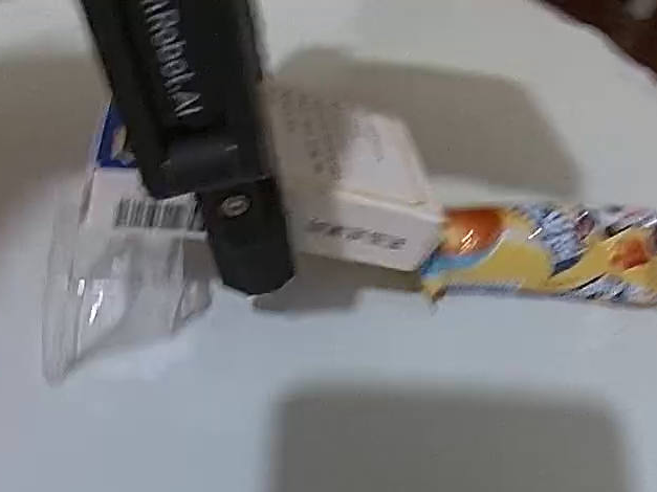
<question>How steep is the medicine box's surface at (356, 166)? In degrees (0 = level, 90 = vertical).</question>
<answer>17°</answer>
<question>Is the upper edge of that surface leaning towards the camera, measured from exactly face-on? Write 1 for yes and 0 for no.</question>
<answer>0</answer>
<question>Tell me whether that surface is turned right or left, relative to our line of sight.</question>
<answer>right</answer>
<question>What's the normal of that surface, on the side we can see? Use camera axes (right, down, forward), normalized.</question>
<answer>(0.30, -0.76, -0.57)</answer>
